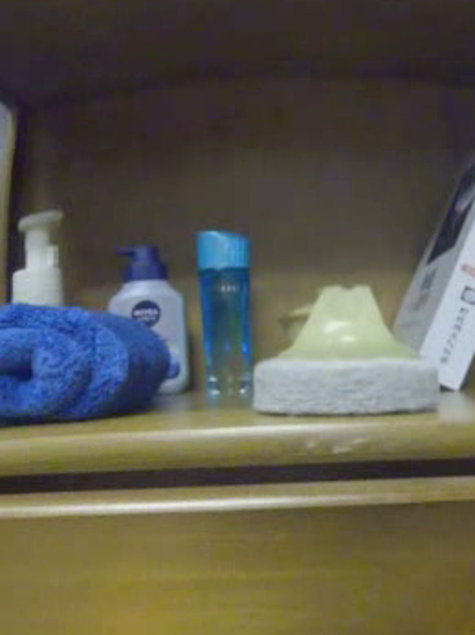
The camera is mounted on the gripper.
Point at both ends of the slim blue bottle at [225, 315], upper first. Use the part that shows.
[221, 229] and [231, 401]

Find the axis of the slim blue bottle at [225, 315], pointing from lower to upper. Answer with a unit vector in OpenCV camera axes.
(-0.05, -1.00, 0.02)

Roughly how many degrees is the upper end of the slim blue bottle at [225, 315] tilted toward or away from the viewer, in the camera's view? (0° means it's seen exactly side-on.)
Away by 1°

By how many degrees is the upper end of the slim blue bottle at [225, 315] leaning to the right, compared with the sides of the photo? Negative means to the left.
-3

